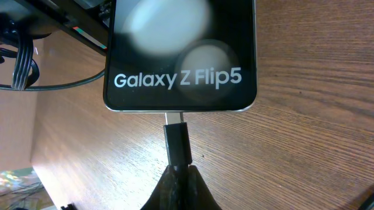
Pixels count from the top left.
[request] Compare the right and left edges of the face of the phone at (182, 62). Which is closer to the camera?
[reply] Right
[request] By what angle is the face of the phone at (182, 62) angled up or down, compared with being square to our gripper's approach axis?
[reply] 33 degrees up
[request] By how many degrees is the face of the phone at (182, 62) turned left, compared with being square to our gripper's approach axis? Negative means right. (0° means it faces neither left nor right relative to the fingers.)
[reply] 15
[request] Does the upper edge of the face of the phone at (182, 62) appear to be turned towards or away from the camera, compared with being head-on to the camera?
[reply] Away
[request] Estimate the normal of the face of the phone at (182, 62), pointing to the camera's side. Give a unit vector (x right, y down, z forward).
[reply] x=-0.21, y=-0.13, z=-0.97
